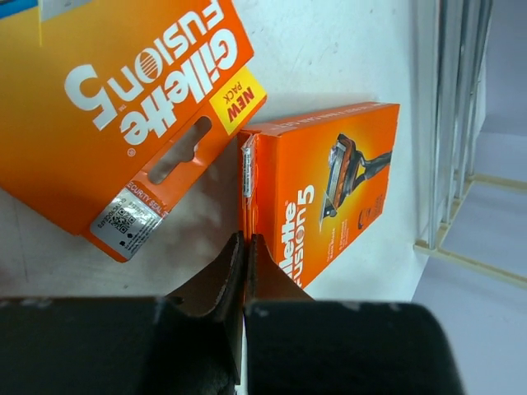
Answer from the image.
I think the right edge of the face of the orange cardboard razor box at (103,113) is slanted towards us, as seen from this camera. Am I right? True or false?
false
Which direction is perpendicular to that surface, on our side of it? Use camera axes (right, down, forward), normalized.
[0.73, 0.28, -0.62]
